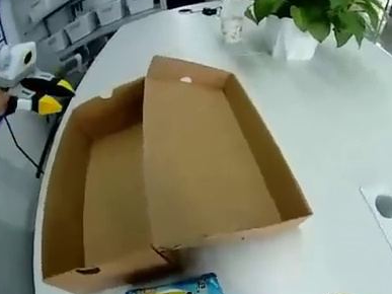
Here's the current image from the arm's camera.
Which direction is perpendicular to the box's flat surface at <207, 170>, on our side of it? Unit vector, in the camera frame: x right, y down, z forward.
(0.39, -0.68, -0.62)

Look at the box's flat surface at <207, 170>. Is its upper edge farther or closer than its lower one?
Farther.

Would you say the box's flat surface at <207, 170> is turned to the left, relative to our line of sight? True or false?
False.

